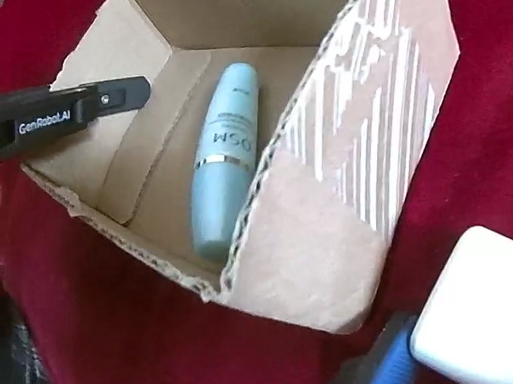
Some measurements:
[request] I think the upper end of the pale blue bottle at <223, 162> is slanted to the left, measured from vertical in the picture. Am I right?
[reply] no
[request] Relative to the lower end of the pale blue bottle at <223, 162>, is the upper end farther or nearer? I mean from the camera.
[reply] farther
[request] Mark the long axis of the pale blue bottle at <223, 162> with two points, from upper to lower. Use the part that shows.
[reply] <244, 63> and <213, 262>
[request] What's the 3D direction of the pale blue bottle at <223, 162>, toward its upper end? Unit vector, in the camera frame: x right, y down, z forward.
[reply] [0.08, -0.91, 0.40]
